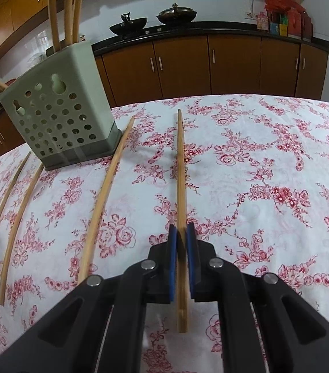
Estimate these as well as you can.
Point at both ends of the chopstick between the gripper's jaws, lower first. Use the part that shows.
[183, 332] and [180, 109]
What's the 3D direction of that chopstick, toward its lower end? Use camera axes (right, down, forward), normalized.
x=-0.05, y=0.77, z=-0.63
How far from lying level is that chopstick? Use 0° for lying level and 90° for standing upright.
1 degree
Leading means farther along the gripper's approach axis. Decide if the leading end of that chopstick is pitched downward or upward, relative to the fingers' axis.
upward
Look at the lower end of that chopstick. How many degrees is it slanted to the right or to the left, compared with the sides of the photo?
to the right by 1 degree
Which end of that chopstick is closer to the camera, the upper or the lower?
the lower end
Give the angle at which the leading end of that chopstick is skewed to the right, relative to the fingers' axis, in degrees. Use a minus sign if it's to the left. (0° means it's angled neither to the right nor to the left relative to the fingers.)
-1
